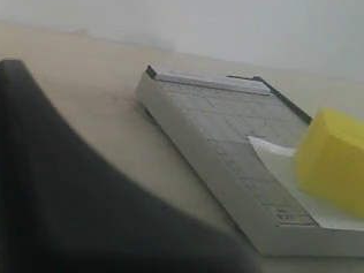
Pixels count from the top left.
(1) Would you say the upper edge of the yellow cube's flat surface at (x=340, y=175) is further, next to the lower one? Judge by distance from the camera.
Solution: No
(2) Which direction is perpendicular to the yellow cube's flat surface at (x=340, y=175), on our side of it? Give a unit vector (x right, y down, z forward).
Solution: (-0.12, 0.46, -0.88)
